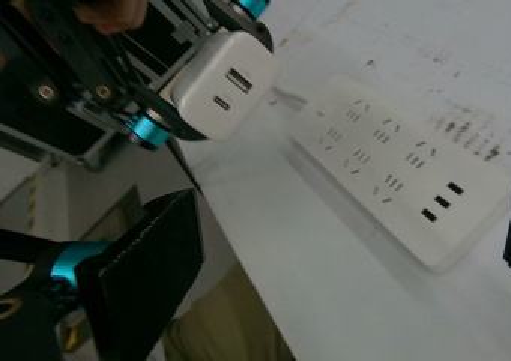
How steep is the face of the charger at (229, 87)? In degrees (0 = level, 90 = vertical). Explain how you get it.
Normal (right, down, forward): (0.24, 0.32, -0.92)
Up: (-0.60, -0.42, -0.68)
Result: 69°
